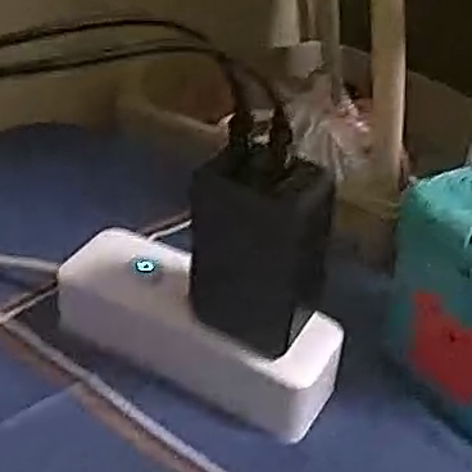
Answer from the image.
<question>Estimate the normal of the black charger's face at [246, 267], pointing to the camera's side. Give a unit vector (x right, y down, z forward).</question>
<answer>x=-0.39, y=0.46, z=-0.80</answer>
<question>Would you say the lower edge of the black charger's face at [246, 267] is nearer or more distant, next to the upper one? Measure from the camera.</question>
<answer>More distant</answer>
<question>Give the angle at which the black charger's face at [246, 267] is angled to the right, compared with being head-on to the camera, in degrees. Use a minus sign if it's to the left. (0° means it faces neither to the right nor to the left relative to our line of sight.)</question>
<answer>-26</answer>
